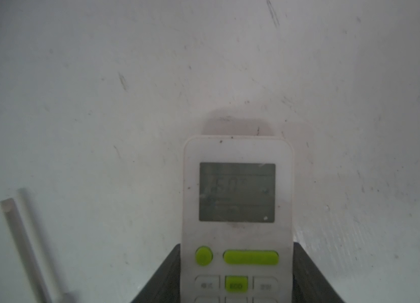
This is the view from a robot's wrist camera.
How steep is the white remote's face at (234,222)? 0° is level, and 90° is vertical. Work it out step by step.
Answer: Normal (right, down, forward): x=-0.14, y=-0.11, z=-0.98
Up: x=-0.13, y=-0.05, z=-0.99
Result: 4°.
